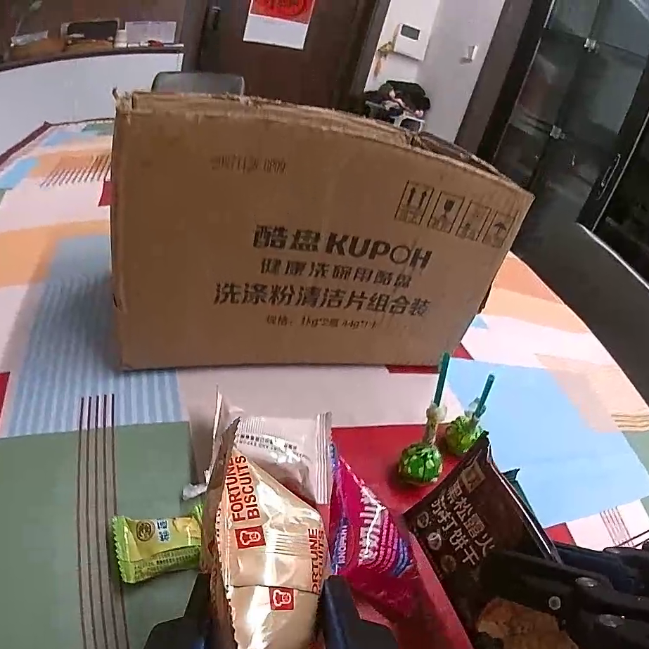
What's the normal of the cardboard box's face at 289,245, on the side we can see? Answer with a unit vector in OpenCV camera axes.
[0.30, 0.61, -0.73]

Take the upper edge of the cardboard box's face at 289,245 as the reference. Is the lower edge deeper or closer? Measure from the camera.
deeper

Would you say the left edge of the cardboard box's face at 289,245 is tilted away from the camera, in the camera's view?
no

